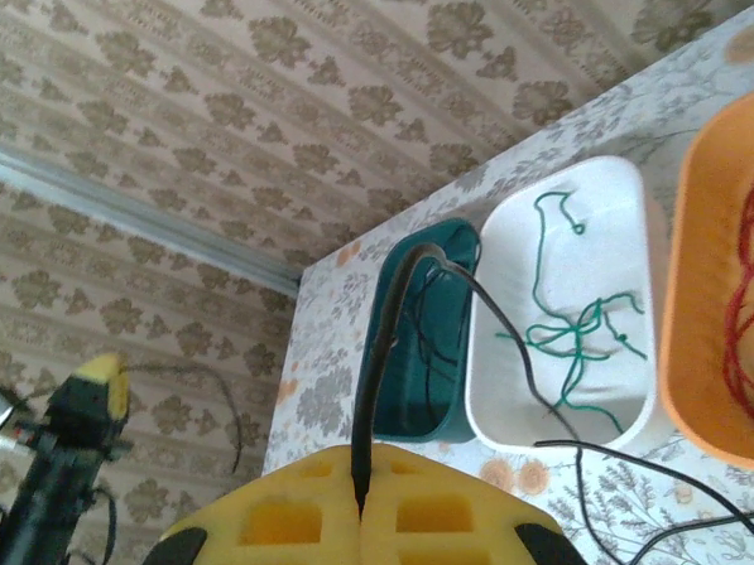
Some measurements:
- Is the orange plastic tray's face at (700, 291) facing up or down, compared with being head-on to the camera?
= up
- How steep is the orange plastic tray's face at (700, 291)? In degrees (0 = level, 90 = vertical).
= 83 degrees
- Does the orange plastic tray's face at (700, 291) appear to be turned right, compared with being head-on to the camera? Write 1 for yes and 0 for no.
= 1
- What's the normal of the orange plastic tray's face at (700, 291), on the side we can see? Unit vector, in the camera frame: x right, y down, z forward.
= x=0.47, y=-0.12, z=-0.88
